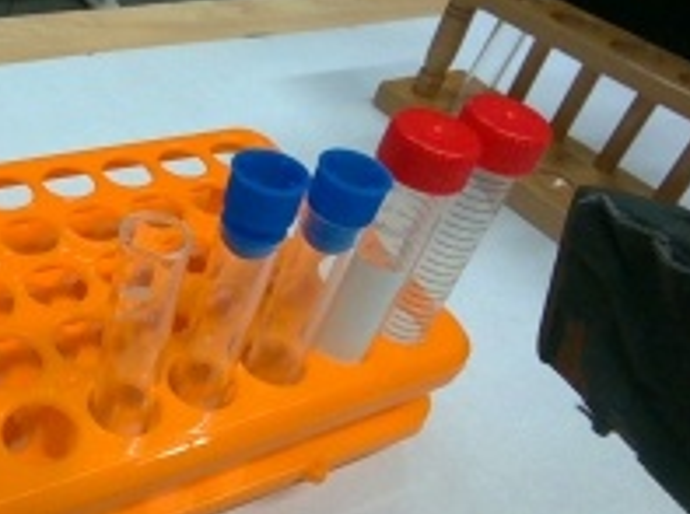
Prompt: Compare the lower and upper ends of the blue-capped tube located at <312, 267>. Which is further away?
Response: Lower

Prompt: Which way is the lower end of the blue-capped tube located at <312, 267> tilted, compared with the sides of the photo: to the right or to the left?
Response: Left

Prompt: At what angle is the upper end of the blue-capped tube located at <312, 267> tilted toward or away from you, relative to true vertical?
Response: Toward by 4 degrees

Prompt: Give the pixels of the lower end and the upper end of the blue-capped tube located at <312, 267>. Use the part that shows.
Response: <261, 379> and <363, 154>

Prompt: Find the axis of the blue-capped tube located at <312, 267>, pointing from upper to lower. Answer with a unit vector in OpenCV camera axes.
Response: [-0.33, 0.69, 0.65]

